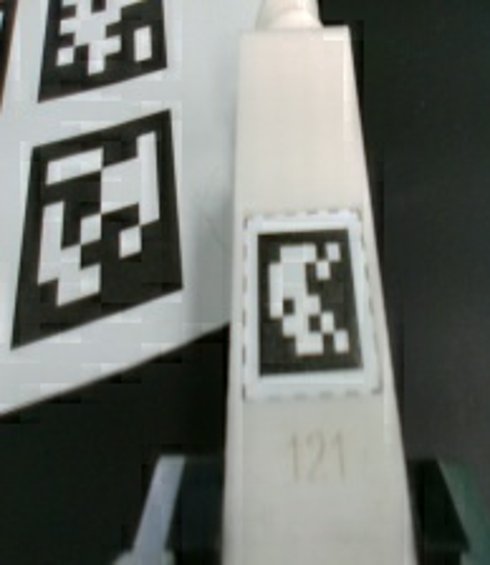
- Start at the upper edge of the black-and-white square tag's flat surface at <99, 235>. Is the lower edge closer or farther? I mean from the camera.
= closer
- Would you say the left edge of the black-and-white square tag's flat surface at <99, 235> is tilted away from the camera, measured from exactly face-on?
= yep
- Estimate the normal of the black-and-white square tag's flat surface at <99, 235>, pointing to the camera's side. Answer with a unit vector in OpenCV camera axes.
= (-0.09, -0.61, -0.79)
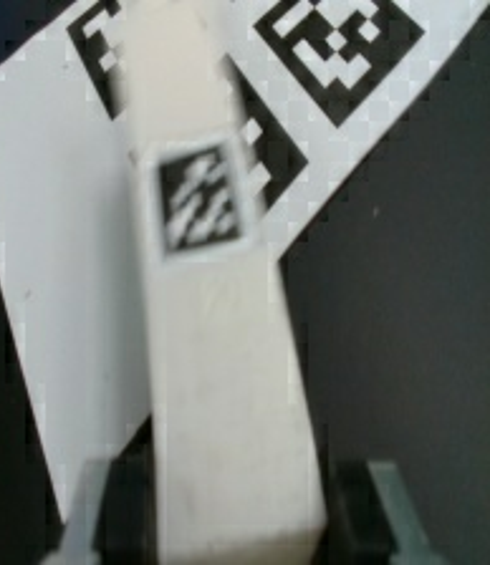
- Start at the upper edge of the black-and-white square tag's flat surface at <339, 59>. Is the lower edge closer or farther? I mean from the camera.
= closer
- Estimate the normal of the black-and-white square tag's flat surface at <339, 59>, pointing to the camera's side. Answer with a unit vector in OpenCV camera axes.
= (-0.05, -0.58, -0.82)
